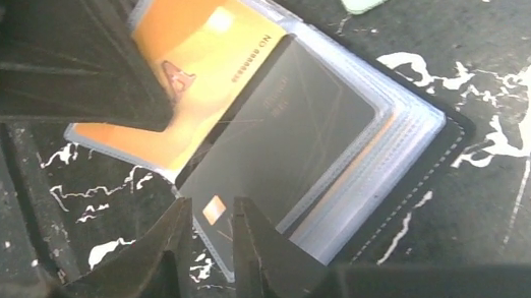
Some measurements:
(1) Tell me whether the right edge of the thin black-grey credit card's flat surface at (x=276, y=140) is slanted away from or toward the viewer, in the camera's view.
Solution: Toward.
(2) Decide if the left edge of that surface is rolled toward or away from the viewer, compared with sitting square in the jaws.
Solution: Away.
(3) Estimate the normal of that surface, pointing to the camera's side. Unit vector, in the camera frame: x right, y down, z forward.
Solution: [-0.53, -0.07, -0.85]
